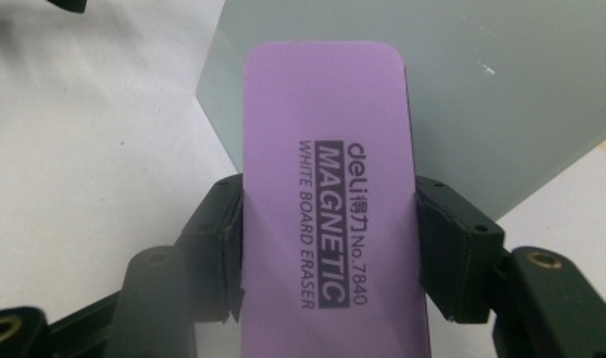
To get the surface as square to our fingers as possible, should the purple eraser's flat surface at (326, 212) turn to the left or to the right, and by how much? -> turn it to the right by 3 degrees
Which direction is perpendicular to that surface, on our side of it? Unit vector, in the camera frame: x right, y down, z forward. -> (-0.02, -0.13, -0.99)
